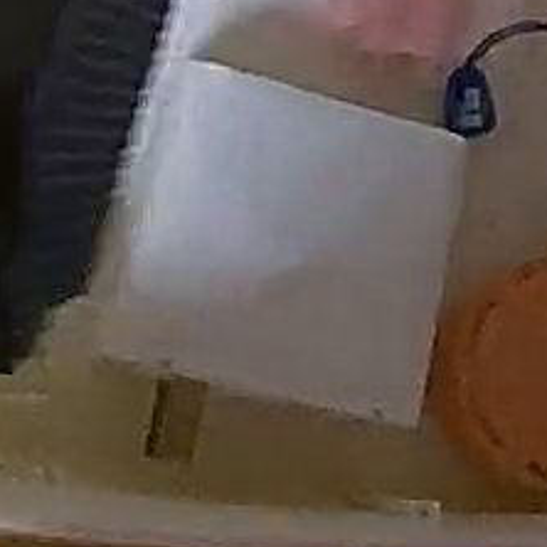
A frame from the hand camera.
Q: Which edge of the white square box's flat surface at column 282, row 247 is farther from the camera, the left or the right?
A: The right edge
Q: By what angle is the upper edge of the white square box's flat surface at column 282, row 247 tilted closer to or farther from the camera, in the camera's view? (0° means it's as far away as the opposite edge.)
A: 5 deg farther from the camera
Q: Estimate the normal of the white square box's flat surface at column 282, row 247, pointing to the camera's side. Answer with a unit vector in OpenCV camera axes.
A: (0.17, -0.08, -0.98)
